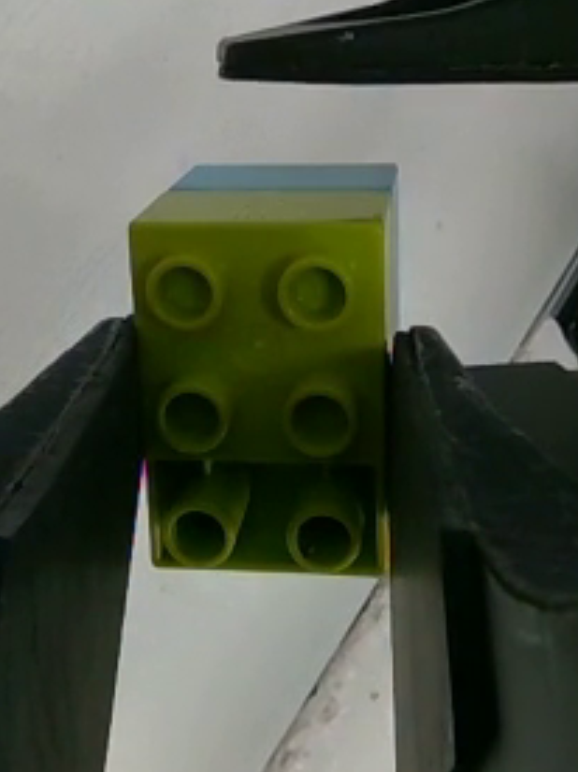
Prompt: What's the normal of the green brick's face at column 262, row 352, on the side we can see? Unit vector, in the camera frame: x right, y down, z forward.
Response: x=-0.09, y=0.33, z=-0.94

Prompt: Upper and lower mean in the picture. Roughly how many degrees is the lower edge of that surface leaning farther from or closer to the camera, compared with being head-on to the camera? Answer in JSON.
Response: {"direction": "farther", "degrees": 18}

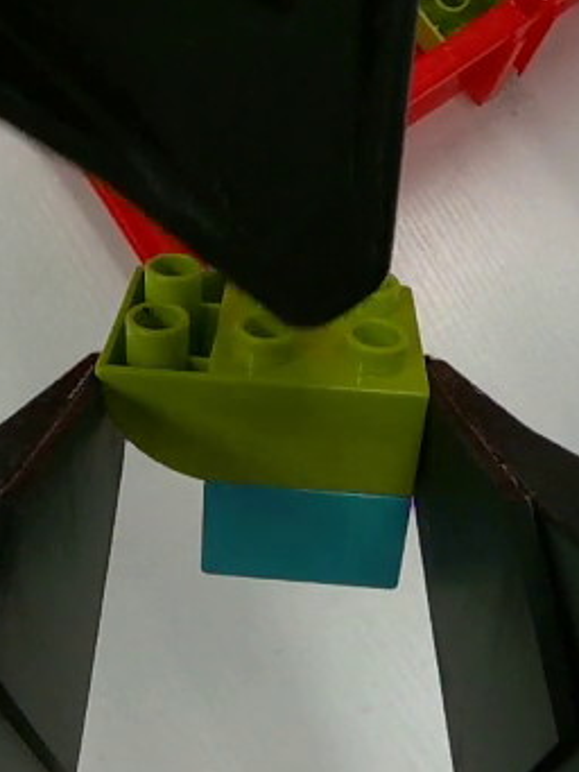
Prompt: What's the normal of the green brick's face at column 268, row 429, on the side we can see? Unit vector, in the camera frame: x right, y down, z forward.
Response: x=-0.03, y=0.60, z=-0.80

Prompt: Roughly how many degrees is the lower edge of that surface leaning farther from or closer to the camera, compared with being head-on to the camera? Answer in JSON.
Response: {"direction": "farther", "degrees": 40}

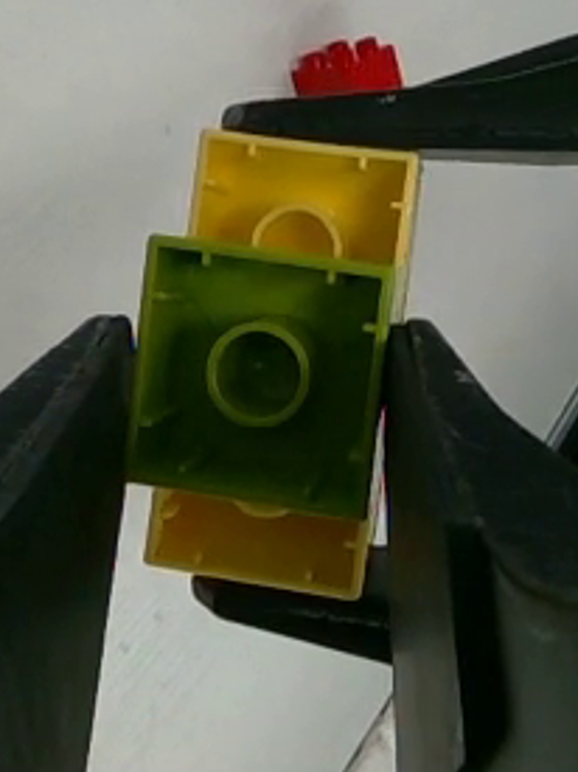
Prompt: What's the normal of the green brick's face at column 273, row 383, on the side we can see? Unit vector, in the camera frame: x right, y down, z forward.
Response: x=-0.06, y=0.17, z=-0.98

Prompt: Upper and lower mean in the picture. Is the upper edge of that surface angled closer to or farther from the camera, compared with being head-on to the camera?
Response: closer

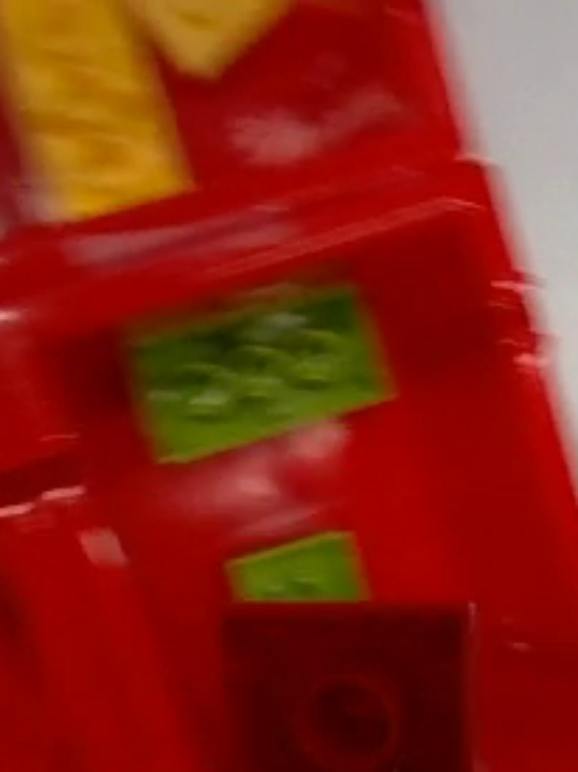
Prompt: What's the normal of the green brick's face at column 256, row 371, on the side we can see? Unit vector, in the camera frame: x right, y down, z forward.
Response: x=0.24, y=-0.06, z=-0.97

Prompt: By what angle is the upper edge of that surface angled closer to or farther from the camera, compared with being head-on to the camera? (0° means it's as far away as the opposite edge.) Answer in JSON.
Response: {"direction": "farther", "degrees": 5}

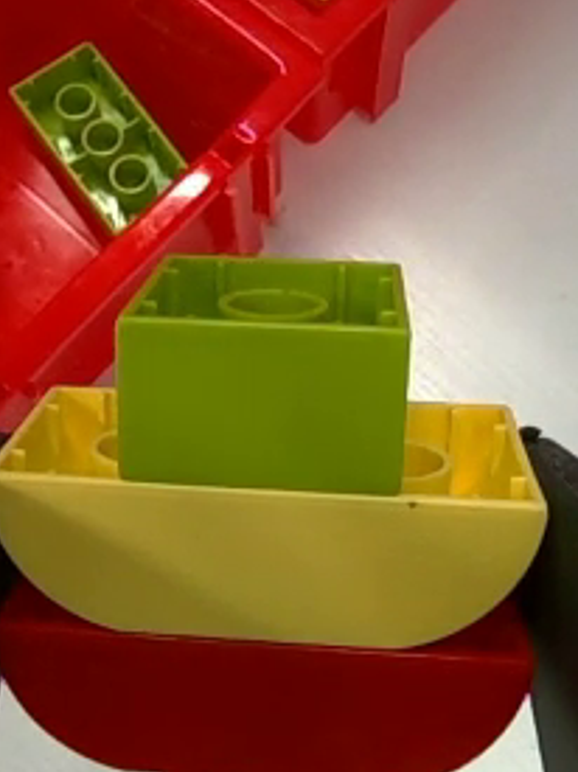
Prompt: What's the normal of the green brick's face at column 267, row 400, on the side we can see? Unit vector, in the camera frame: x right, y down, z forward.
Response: x=-0.06, y=0.39, z=-0.92

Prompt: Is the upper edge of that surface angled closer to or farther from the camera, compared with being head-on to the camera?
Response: closer

